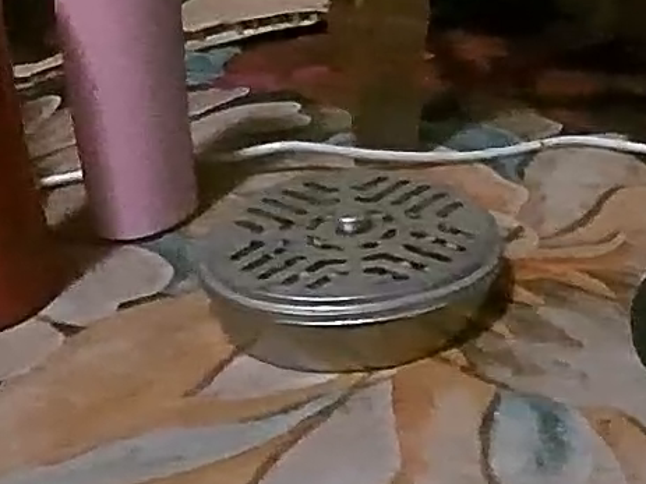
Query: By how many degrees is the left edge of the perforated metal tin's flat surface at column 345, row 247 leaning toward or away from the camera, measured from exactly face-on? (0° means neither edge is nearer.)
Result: 4° away.
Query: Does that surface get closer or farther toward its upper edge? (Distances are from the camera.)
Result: Farther.
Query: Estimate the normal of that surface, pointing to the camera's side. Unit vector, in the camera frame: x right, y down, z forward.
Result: x=-0.05, y=-0.86, z=-0.50
